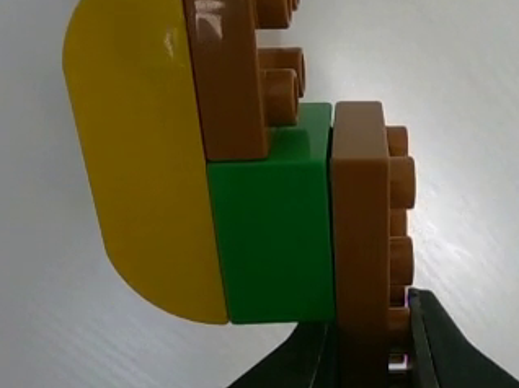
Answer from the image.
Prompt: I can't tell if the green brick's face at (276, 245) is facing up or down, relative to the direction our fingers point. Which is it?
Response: Up.

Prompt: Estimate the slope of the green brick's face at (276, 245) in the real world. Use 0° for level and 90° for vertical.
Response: 15 degrees.

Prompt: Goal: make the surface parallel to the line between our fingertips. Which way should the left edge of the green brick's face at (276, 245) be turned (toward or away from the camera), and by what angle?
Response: Turn it away from the camera by 2 degrees.

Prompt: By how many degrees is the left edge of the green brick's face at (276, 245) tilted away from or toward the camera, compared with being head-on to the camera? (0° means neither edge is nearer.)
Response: Away by 7 degrees.

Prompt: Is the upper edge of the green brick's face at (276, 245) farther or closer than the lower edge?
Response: Closer.

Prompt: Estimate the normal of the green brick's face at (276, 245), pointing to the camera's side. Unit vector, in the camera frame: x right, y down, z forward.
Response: [-0.13, 0.42, -0.90]

